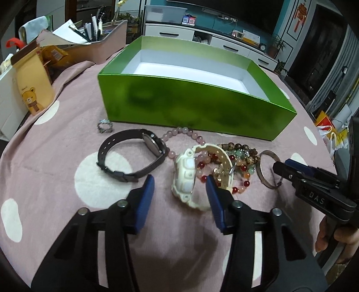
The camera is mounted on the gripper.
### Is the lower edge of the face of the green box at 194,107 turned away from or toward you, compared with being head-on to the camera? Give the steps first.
Normal (right, down, forward): (-0.01, 0.84, -0.55)
Result: away from me

